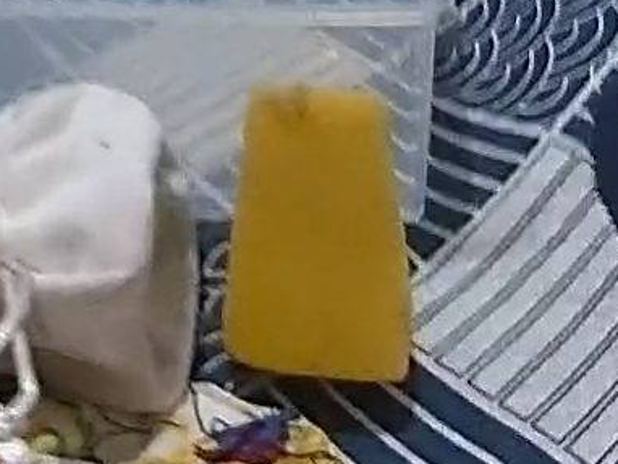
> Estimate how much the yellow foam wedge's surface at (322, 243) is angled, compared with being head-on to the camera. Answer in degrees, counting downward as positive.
0
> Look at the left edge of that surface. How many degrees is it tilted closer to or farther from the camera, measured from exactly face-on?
8 degrees closer.
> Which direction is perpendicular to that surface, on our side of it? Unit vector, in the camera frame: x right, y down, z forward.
x=0.12, y=-0.02, z=-0.99
